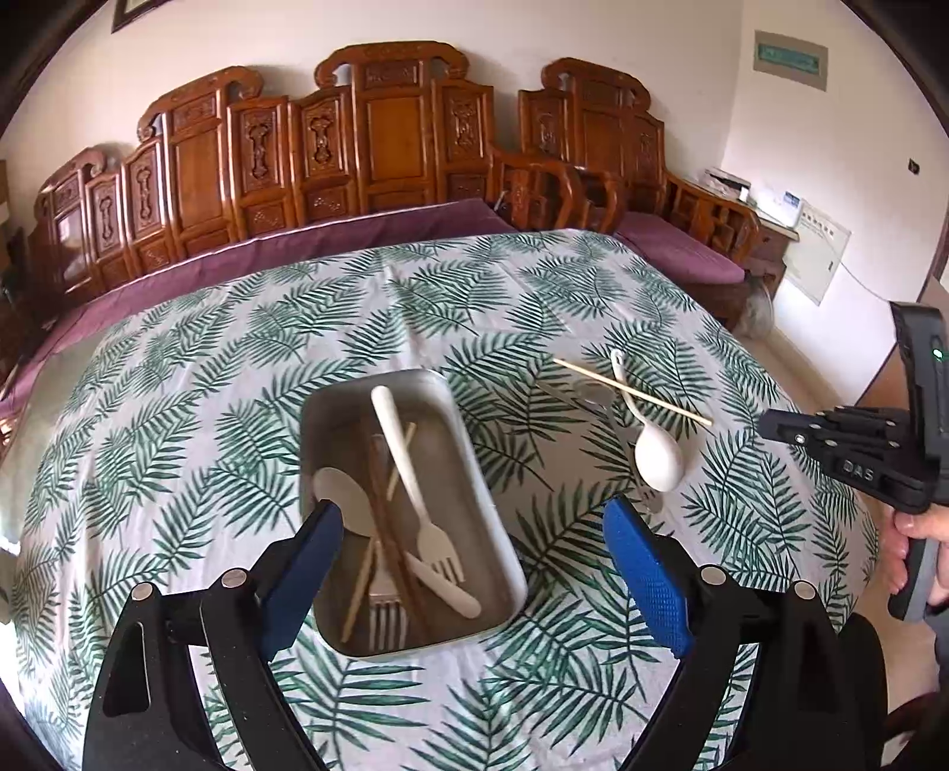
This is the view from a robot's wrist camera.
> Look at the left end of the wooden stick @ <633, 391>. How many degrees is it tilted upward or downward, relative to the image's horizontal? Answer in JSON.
{"direction": "up", "degrees": 22}
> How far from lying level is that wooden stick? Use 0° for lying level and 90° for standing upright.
3 degrees
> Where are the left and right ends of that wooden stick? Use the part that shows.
<552, 359> and <712, 425>
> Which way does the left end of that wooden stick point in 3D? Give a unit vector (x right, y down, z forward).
(-0.91, -0.35, 0.22)
